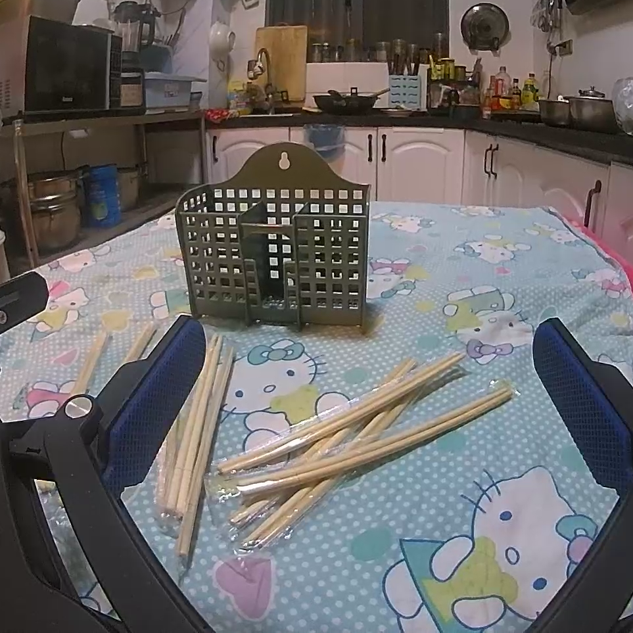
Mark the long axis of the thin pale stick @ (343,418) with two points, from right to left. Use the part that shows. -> (463,352) and (218,472)
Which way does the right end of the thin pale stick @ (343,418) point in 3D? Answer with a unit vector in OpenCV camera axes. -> x=0.87, y=-0.32, z=0.38
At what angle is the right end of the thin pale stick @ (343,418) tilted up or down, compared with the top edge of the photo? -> up by 26°
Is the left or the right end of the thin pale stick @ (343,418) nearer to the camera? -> left
